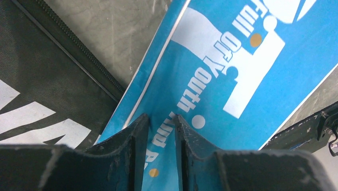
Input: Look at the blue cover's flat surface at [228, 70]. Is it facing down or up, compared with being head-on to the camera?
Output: Down.
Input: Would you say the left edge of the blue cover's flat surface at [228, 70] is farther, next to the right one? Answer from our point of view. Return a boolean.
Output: False
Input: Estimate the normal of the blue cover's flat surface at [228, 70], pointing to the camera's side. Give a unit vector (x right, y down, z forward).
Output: (0.22, 0.27, -0.94)
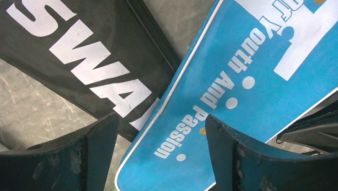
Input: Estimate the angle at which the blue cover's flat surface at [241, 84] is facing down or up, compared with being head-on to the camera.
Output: 18° down.
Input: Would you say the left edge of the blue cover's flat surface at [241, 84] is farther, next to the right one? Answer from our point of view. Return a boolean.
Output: False
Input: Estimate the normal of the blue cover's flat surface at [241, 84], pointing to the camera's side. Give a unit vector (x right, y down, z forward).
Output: (0.10, 0.33, -0.94)
